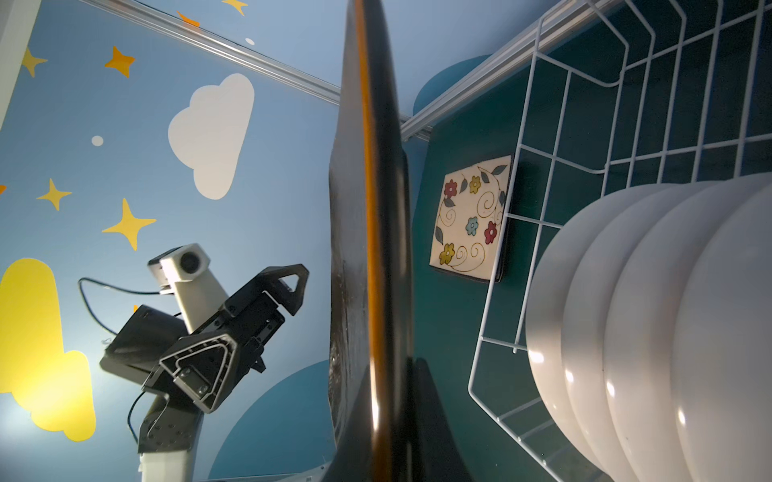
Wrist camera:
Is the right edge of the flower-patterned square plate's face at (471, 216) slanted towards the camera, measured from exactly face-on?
Yes.
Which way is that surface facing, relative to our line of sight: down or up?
Up.
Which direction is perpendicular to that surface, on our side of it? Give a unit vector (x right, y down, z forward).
(-0.91, -0.20, -0.37)
